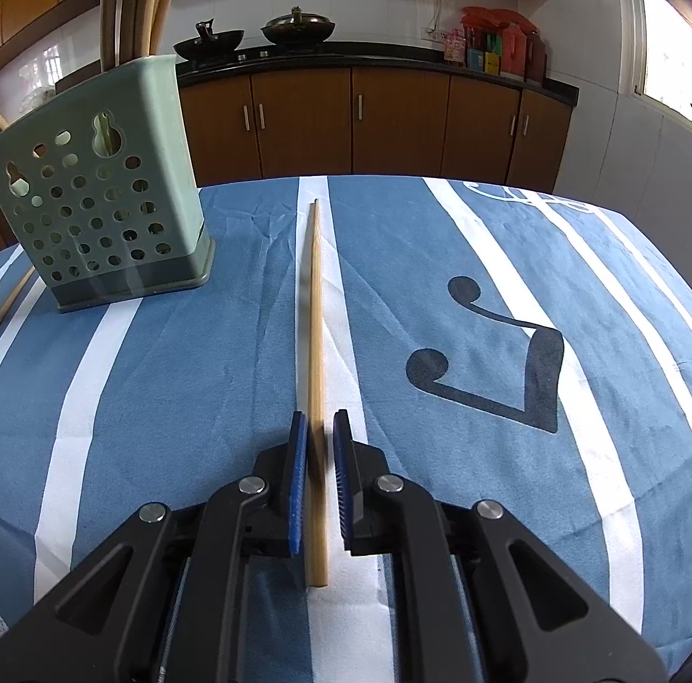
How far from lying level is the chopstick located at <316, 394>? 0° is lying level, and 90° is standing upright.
0 degrees
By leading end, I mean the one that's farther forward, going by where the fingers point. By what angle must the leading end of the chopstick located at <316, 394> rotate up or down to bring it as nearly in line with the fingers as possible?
turn it down by 34 degrees
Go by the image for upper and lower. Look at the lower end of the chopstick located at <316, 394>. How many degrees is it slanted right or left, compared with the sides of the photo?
0 degrees
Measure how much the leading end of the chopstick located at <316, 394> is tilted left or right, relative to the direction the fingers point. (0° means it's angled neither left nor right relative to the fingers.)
left by 1 degree
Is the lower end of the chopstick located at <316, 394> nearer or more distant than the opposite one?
nearer
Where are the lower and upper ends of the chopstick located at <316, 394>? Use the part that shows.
<317, 587> and <316, 199>
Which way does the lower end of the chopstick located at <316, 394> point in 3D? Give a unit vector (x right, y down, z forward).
[0.06, 0.76, -0.65]
